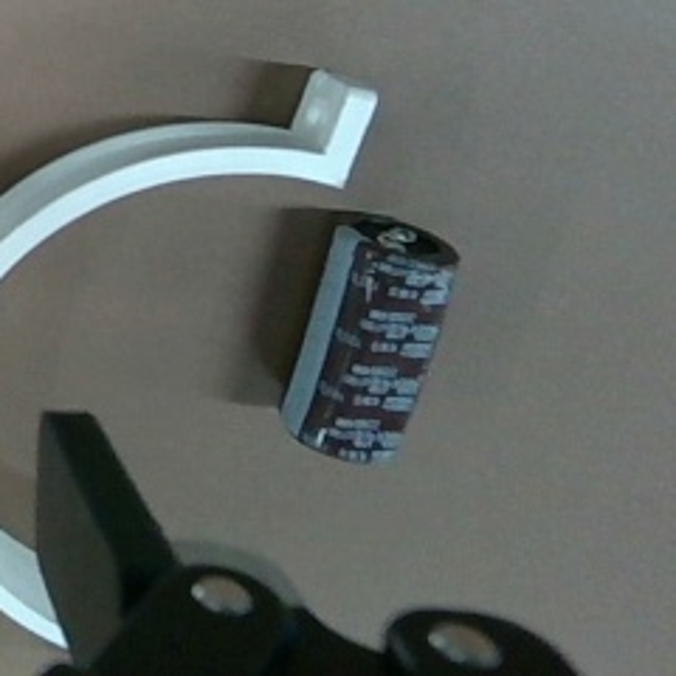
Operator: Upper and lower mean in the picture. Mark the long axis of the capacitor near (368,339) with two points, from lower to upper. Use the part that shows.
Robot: (329,455) and (407,224)
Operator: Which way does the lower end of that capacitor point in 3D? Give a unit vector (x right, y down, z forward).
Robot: x=-0.31, y=0.87, z=0.40
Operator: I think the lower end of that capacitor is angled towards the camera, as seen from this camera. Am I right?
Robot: No.
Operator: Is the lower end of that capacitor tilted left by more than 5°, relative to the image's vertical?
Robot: Yes.
